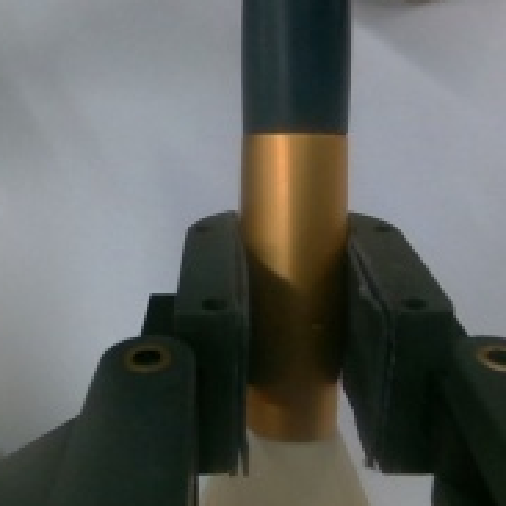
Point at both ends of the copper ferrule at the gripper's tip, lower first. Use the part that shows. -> (x=295, y=441) and (x=296, y=134)
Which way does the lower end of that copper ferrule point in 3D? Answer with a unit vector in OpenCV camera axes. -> x=0.03, y=0.90, z=0.44
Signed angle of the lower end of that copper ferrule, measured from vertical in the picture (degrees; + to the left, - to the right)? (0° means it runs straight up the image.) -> 0
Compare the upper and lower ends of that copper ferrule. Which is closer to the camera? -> The upper end.
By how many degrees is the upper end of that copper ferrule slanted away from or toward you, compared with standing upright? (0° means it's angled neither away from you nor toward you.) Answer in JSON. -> {"direction": "away", "degrees": 30}
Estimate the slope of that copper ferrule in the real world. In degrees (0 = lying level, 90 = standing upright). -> 58°.
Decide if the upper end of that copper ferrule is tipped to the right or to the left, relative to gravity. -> Right.
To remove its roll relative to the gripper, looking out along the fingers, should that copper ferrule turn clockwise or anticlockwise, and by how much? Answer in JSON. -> {"turn": "clockwise", "degrees": 3}
